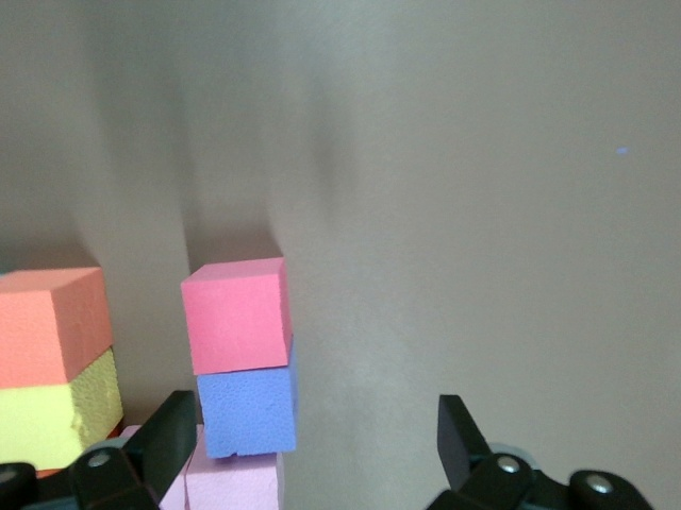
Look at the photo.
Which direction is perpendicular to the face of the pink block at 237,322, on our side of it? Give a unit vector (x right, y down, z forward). [0.12, 0.16, -0.98]
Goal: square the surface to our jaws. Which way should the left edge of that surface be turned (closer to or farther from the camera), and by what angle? Turn it farther from the camera by 7 degrees.
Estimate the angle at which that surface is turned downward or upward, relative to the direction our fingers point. Down by 5 degrees.
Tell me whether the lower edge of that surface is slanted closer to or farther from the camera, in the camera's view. Farther.
